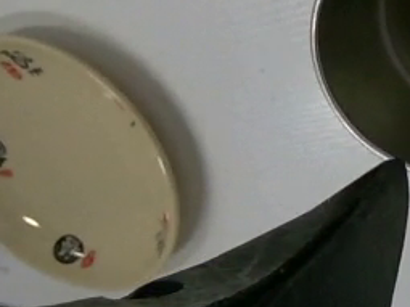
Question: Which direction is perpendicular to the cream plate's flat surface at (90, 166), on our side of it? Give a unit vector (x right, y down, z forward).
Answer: [-0.61, 0.42, -0.68]

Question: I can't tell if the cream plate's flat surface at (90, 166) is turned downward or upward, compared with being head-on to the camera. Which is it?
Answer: Downward.

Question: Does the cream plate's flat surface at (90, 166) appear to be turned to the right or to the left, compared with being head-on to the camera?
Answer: To the left.

